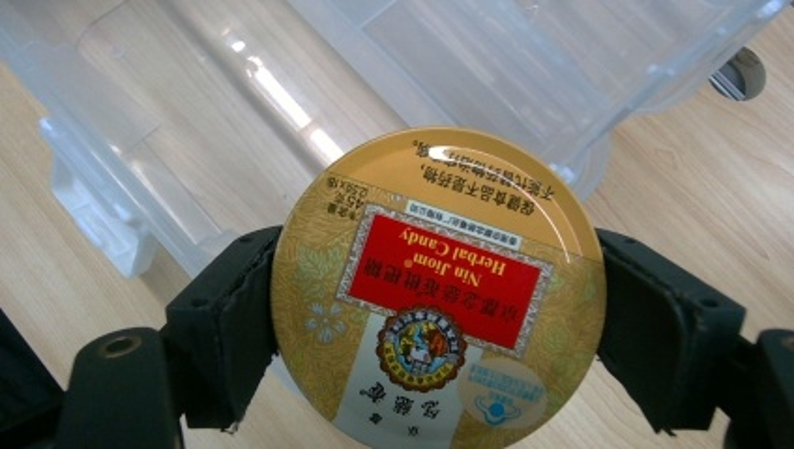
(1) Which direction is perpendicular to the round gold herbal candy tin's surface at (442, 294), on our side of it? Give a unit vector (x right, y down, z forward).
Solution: [-0.01, 0.04, -1.00]
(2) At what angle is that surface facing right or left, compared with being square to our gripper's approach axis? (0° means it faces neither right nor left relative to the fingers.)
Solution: Left by 1°
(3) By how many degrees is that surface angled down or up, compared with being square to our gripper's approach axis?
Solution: Up by 16°
